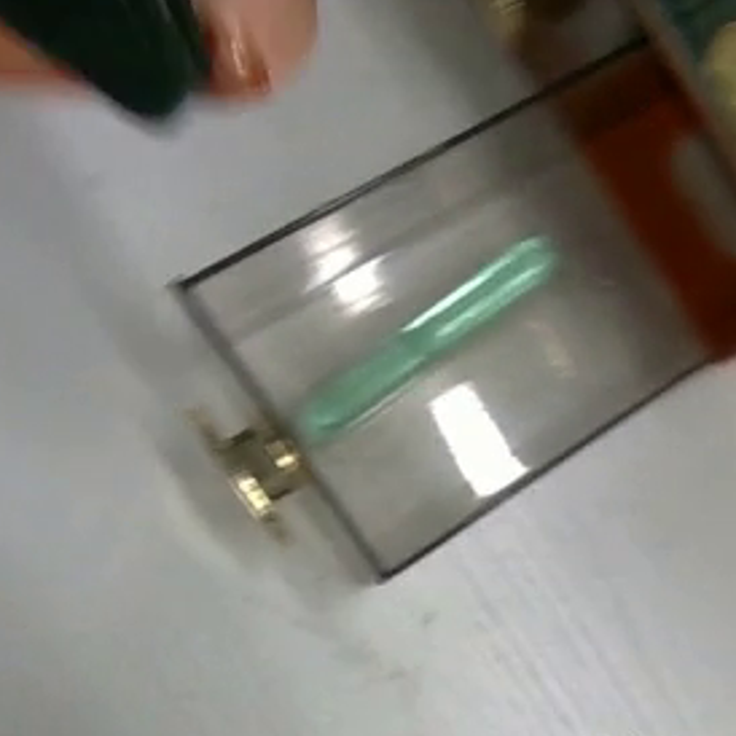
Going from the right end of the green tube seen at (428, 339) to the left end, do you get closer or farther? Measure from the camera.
closer
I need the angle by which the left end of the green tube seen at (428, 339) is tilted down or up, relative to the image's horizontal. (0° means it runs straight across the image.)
down by 37°
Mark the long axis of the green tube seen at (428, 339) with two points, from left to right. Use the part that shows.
(303, 435) and (554, 245)
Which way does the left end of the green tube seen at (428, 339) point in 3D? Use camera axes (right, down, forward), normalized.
x=-0.77, y=0.60, z=-0.21
